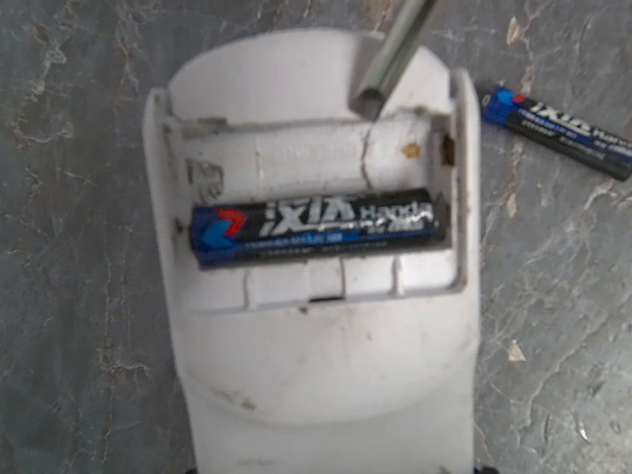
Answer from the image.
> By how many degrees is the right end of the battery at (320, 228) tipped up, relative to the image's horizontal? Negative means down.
4
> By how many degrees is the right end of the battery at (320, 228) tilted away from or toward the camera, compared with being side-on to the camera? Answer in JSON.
{"direction": "away", "degrees": 3}
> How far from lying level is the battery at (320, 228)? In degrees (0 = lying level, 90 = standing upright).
18°
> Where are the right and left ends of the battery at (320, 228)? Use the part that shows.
(448, 217) and (189, 238)
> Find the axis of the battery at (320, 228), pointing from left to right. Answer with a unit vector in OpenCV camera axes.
[1.00, -0.08, 0.04]
